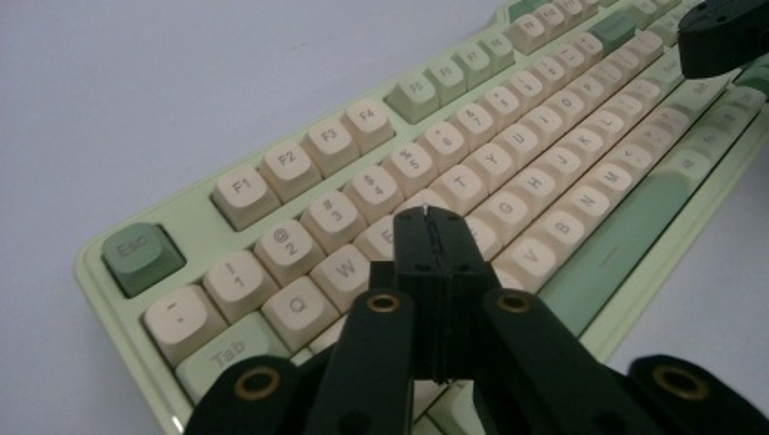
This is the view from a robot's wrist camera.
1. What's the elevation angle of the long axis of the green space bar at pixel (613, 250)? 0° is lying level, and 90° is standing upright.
1 deg.
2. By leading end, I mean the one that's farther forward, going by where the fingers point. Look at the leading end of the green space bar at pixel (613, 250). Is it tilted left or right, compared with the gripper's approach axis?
Right.
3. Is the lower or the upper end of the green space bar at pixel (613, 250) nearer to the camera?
The lower end.
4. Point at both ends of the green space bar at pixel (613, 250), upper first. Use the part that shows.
(679, 175) and (553, 317)
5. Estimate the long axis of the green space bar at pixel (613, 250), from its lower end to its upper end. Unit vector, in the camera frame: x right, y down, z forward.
[0.74, -0.52, 0.42]
